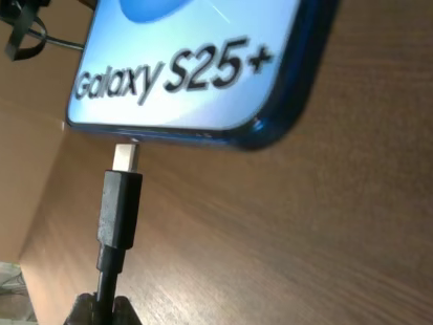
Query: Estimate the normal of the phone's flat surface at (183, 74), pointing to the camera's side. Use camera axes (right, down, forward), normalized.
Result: x=-0.57, y=-0.28, z=-0.78
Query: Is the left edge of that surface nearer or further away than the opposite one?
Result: further away
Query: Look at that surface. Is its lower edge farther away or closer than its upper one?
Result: closer
